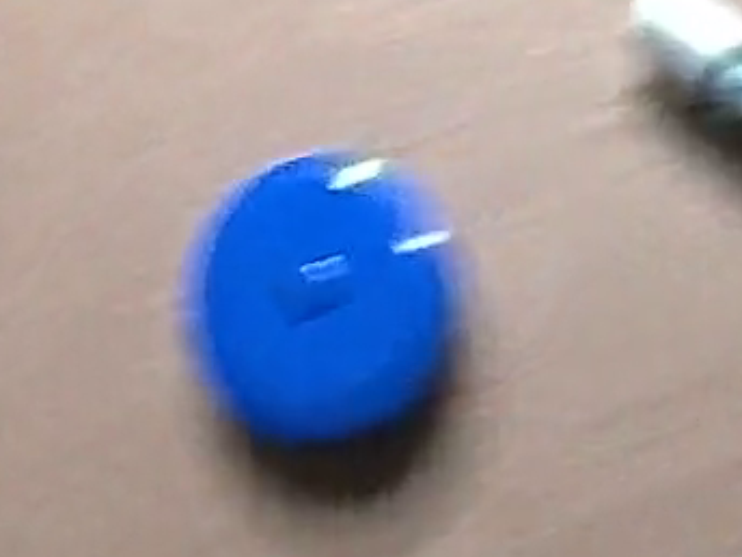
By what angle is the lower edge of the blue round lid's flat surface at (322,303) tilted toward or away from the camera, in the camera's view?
Toward by 18 degrees.
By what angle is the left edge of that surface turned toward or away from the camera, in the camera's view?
Away by 21 degrees.
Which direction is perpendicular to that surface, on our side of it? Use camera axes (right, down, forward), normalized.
[-0.30, -0.31, -0.90]
